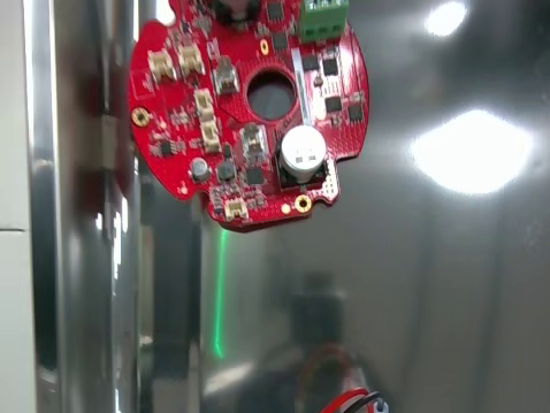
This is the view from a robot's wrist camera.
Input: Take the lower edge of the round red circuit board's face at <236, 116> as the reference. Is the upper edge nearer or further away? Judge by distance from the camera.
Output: further away
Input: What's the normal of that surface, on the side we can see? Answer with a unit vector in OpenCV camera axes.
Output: x=0.07, y=-0.22, z=-0.97
